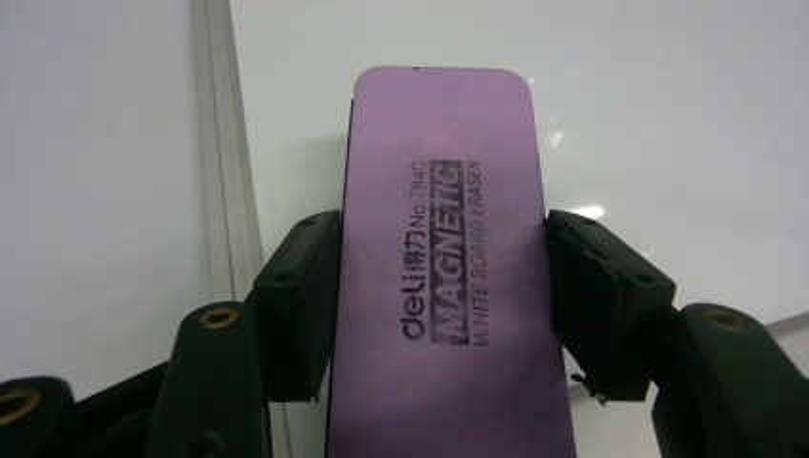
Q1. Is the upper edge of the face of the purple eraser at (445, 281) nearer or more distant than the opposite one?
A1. More distant

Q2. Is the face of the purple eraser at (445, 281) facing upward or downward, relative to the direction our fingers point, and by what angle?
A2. 40 degrees up

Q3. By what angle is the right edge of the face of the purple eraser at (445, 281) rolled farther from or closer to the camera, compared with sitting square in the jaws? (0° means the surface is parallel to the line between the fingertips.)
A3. 1 degree farther

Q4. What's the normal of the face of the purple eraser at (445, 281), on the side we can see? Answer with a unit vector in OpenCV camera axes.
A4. (0.02, -0.38, -0.93)

